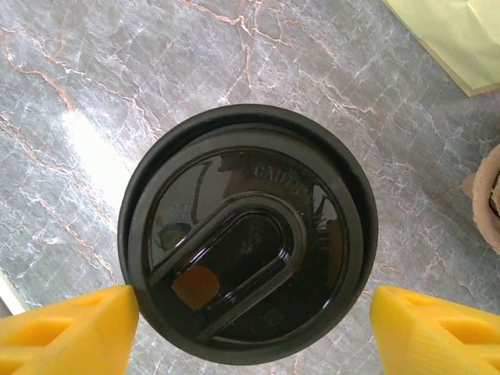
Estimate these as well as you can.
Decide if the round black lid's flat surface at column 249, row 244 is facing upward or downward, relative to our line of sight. down
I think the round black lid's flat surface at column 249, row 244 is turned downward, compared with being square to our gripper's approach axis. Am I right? no
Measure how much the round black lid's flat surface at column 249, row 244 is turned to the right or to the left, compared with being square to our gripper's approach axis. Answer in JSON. {"direction": "none", "degrees": 0}
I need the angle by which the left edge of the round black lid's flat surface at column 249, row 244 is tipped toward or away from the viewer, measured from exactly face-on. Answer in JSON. {"direction": "away", "degrees": 1}
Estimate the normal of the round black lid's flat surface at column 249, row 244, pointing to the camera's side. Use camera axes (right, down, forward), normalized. [-0.01, 0.13, -0.99]
